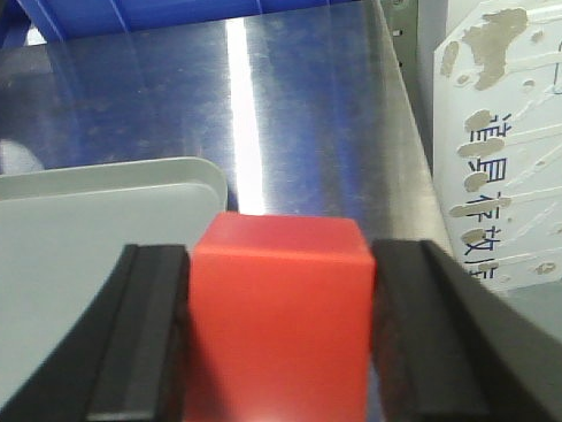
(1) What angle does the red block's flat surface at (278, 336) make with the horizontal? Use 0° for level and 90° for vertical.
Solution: 58°.
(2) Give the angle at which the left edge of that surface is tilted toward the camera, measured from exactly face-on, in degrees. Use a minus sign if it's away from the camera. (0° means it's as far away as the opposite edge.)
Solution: 1
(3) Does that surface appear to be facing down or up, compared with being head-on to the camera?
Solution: Down.
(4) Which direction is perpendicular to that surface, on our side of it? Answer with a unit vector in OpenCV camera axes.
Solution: (0.02, 0.29, -0.96)
